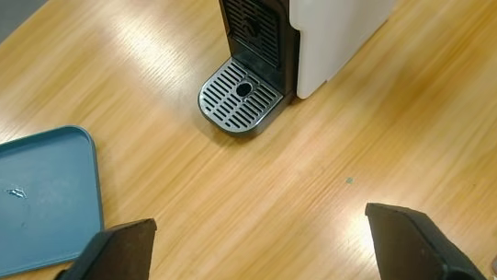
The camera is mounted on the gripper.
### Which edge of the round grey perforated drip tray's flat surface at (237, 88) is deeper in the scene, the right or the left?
The left edge.

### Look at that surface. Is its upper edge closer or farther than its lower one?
Farther.

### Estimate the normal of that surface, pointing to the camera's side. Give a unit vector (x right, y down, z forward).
(-0.11, -0.49, -0.86)

